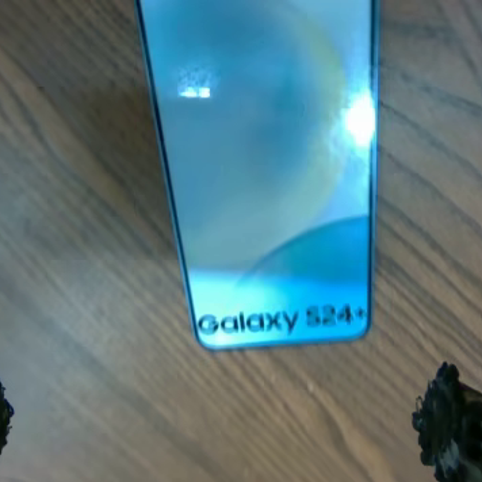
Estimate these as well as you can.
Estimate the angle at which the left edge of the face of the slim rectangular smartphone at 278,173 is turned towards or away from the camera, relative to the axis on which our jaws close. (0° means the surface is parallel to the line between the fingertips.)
away by 2 deg

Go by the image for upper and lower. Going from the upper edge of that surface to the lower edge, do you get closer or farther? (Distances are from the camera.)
farther

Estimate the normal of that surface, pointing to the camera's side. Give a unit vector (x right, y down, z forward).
[0.00, 0.40, -0.91]

